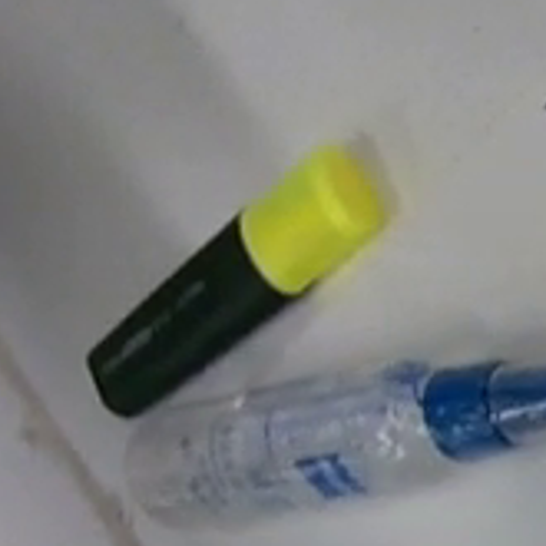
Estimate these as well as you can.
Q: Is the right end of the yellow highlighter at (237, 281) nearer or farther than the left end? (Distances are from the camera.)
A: nearer
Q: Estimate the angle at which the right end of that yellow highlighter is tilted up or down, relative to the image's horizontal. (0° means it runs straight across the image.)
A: 39 degrees up
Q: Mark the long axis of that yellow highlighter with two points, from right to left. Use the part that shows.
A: (370, 175) and (95, 396)
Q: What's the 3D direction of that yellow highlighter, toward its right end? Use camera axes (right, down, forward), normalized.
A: [0.58, -0.52, -0.62]
